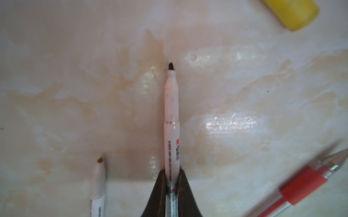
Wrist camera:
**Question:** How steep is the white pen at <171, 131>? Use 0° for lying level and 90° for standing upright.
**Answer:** 6°

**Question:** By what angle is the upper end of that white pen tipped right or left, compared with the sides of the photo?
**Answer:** 0°

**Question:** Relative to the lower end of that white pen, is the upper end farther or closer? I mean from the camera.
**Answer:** closer

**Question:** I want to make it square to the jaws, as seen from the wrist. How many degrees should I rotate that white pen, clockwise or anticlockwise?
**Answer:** 0°

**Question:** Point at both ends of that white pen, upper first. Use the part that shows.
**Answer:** <171, 62> and <172, 216>

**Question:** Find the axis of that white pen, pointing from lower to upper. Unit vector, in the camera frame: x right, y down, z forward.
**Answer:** (0.00, -0.97, -0.24)

